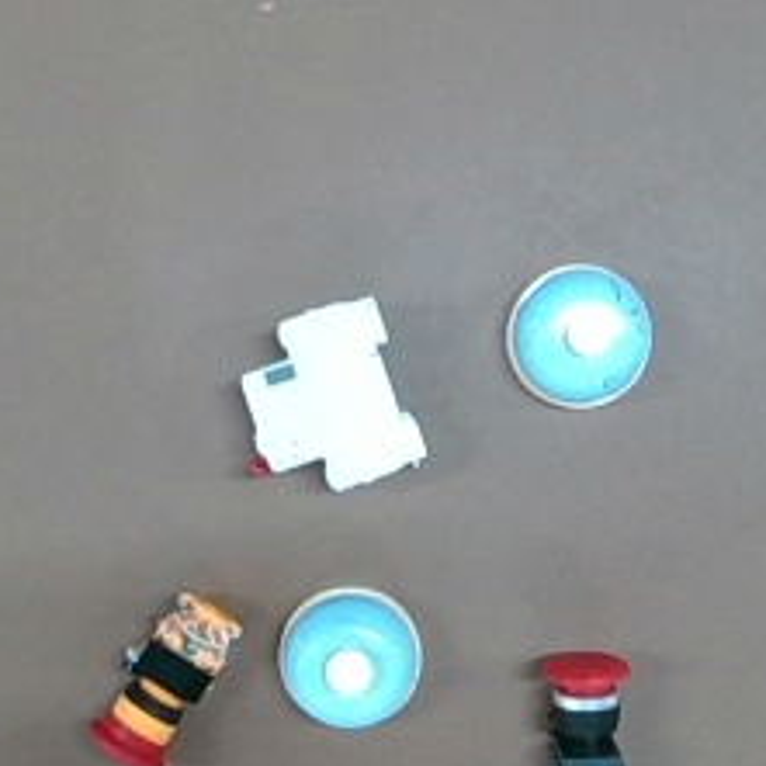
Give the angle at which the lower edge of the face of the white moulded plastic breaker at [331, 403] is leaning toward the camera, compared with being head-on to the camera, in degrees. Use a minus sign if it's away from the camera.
-1
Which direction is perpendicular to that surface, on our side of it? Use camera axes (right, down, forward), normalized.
(0.01, -0.01, -1.00)
